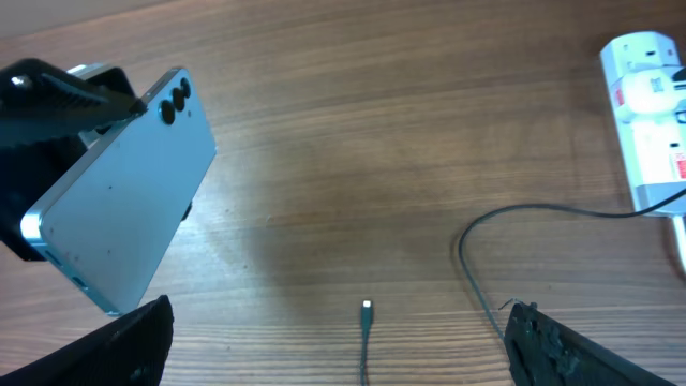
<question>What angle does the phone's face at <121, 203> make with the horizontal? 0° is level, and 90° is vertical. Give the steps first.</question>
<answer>Normal (right, down, forward): [0.99, -0.03, -0.11]
Up: [-0.17, -0.20, -0.96]
Result: 86 deg.</answer>
